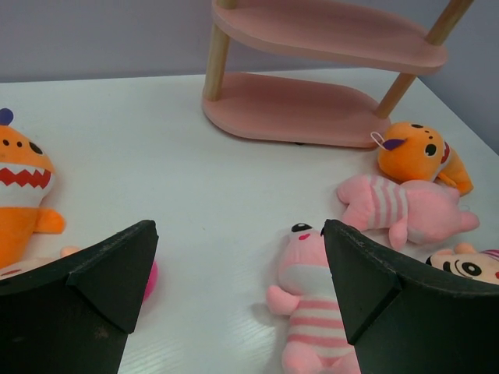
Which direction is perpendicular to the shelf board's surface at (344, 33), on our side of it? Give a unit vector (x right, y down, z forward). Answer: x=0.20, y=-0.59, z=-0.79
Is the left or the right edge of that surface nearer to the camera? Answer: The left edge.
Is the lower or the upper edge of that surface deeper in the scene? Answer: The upper edge.
